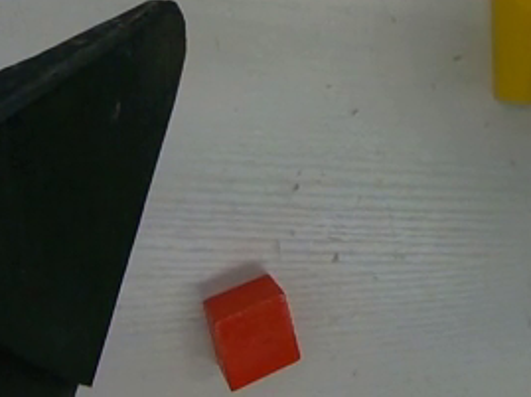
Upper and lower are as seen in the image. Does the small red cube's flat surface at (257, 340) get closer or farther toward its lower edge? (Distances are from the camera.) Farther
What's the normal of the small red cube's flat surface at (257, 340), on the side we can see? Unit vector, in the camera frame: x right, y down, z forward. (0.17, 0.19, -0.97)
